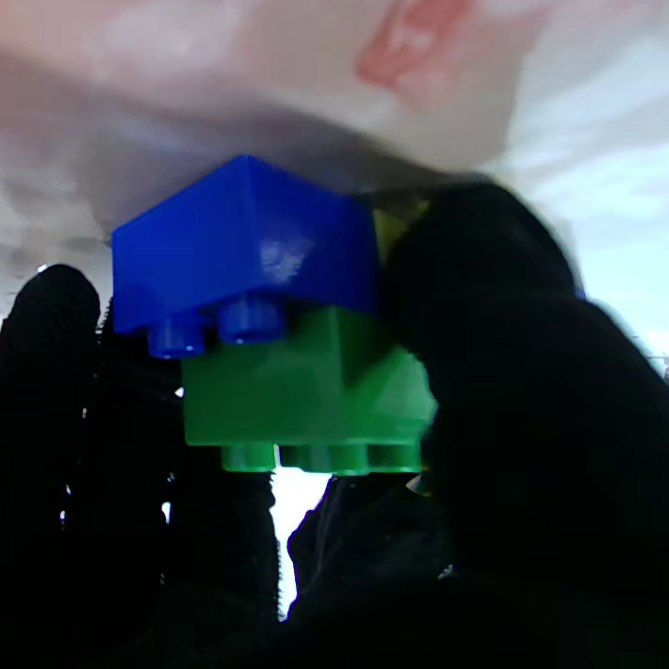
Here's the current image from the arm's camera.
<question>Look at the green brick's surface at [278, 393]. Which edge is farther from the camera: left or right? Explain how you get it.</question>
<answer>Normal (right, down, forward): x=-0.34, y=0.01, z=-0.94
Result: left</answer>
